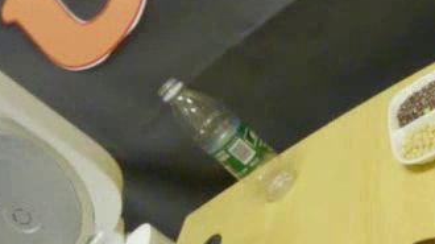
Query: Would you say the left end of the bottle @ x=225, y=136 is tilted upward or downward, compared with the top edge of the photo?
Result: up
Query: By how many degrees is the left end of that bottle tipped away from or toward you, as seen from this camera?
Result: toward by 4°
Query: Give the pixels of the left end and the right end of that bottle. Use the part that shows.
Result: x=163, y=83 and x=288, y=188
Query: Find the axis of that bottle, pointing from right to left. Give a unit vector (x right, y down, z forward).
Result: (-0.73, -0.68, -0.02)
